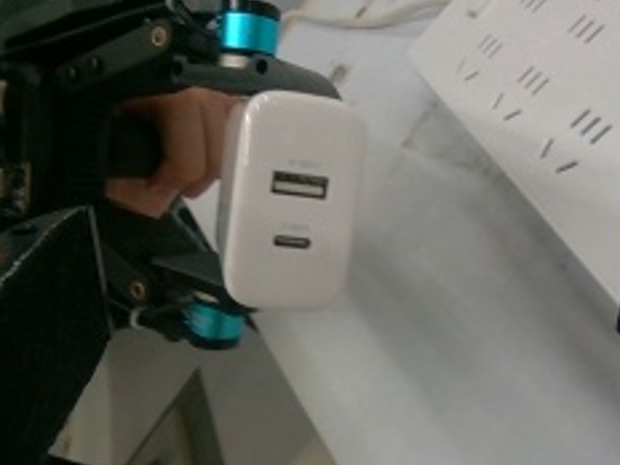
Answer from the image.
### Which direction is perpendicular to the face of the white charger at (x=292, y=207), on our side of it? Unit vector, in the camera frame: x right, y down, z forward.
x=0.16, y=0.16, z=-0.98

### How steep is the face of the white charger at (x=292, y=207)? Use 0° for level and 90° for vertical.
74 degrees

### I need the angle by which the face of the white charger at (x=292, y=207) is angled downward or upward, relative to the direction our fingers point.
upward by 6 degrees

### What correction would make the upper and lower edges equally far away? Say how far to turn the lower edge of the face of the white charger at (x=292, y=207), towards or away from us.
turn it towards us by 7 degrees

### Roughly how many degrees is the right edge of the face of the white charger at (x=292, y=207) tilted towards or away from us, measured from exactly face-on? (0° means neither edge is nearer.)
away from us by 7 degrees

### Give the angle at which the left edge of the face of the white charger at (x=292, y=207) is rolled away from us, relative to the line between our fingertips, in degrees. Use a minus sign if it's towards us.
-9

